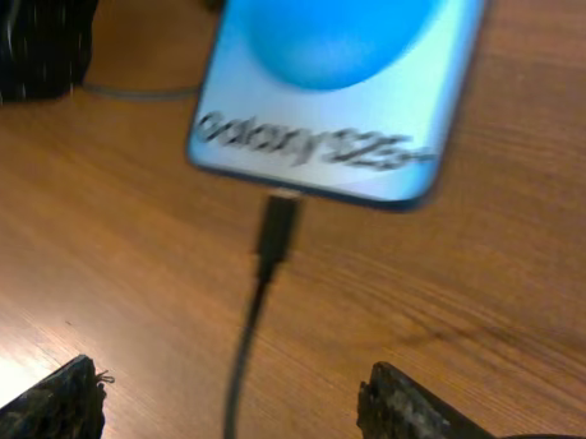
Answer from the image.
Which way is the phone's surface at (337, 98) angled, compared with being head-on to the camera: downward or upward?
Up
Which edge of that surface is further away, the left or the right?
The left edge
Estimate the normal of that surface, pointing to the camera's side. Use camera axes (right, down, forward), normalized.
[-0.36, -0.14, -0.92]
